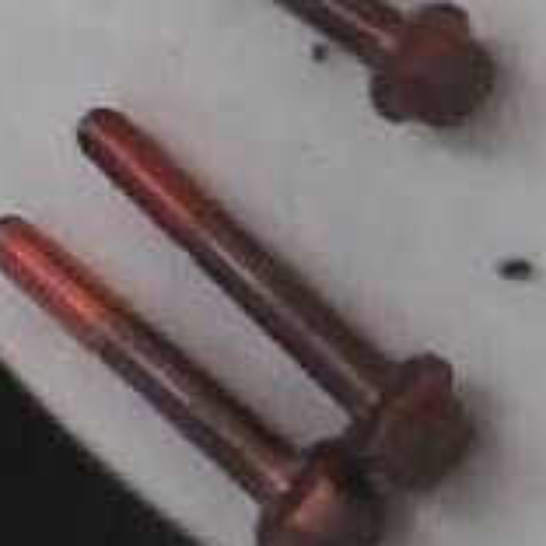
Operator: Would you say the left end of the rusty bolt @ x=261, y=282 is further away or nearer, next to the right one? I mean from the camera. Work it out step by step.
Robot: Ends: left x=87, y=115; right x=455, y=468
Axis, right to left (right, down, forward): (-0.67, -0.62, 0.40)
Result: further away
